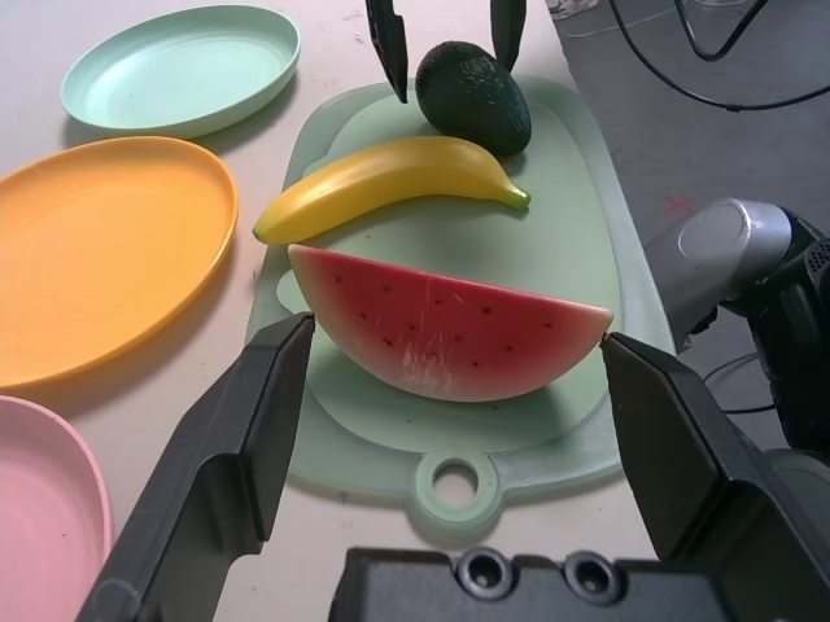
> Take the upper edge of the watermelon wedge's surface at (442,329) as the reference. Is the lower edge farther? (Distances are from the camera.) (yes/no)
yes
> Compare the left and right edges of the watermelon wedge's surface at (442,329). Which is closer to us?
right
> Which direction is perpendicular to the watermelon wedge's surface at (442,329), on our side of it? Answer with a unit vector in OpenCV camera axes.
(-0.27, 0.50, -0.82)
